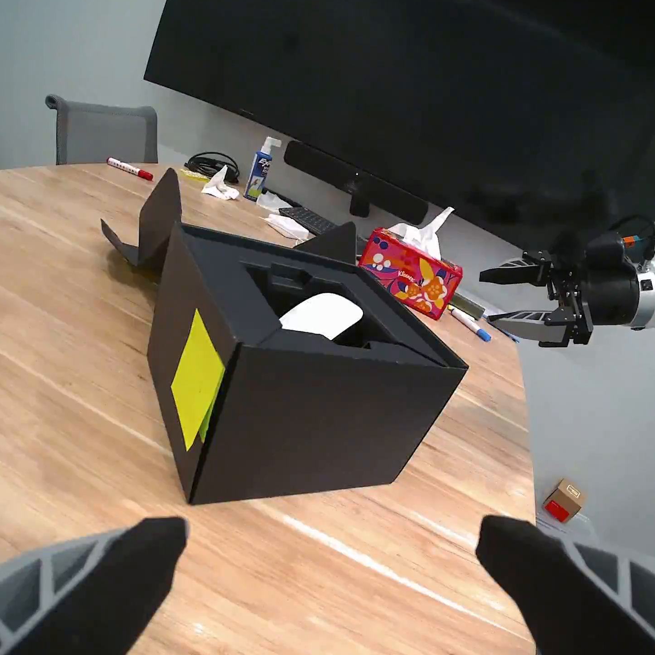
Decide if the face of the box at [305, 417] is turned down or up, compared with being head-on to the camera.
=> Down
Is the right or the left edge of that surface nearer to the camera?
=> Left
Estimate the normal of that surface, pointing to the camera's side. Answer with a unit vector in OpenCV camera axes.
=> [0.41, 0.52, -0.75]
